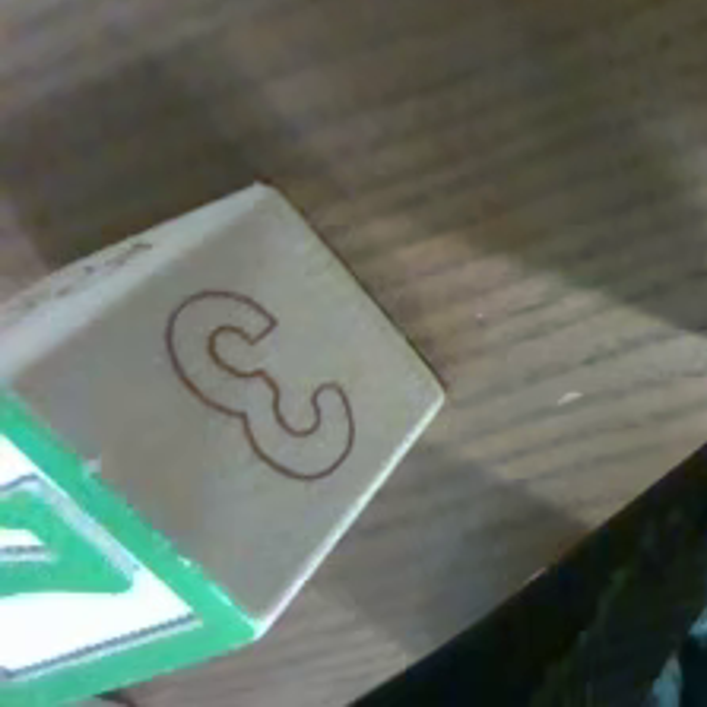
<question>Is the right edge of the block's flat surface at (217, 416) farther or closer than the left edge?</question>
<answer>Farther.</answer>
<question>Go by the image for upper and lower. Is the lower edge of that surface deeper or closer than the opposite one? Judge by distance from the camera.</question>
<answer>Closer.</answer>
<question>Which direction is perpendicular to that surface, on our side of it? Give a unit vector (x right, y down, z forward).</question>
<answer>(0.65, -0.26, -0.72)</answer>
